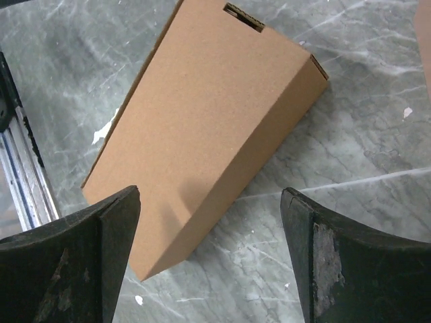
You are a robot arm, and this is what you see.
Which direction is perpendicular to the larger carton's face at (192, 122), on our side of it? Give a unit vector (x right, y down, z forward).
[-0.52, 0.03, -0.85]

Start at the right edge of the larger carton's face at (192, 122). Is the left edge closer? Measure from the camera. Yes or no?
No

